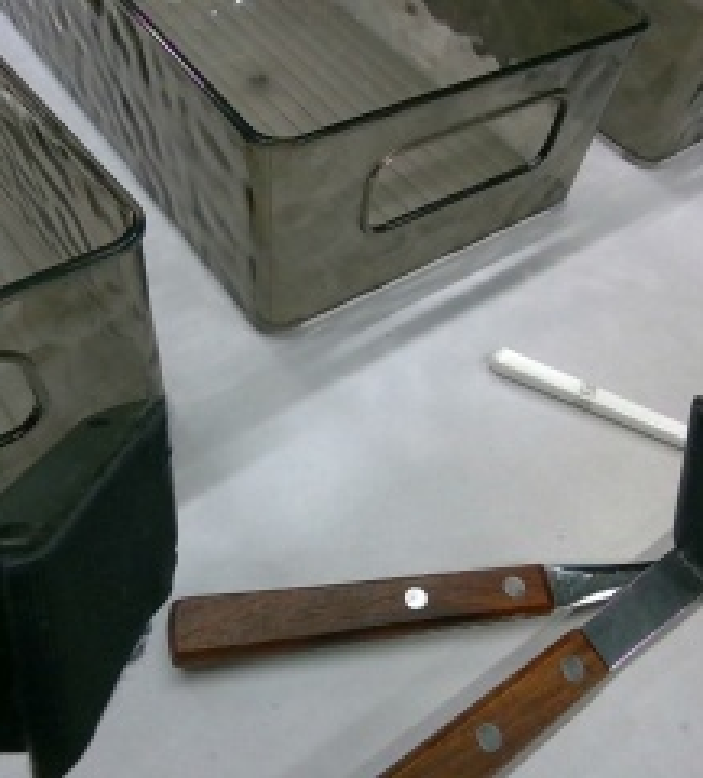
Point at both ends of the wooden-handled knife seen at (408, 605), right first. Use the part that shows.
(648, 575) and (169, 634)
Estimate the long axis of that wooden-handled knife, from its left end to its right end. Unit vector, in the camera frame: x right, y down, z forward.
x=0.98, y=-0.06, z=0.18
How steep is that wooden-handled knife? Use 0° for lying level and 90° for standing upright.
1°.
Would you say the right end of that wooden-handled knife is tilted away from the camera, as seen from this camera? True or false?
True.
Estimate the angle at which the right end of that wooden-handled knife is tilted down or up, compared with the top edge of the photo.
Up by 7°.
